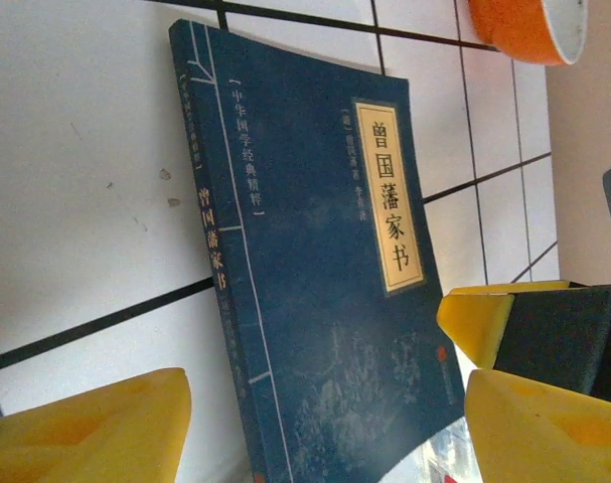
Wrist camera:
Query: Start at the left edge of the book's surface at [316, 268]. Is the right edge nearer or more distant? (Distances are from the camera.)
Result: More distant.
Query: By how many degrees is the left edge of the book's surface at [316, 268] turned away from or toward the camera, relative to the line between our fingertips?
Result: 45° toward.
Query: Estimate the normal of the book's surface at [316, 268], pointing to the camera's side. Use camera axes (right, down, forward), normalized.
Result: [0.68, -0.12, -0.72]
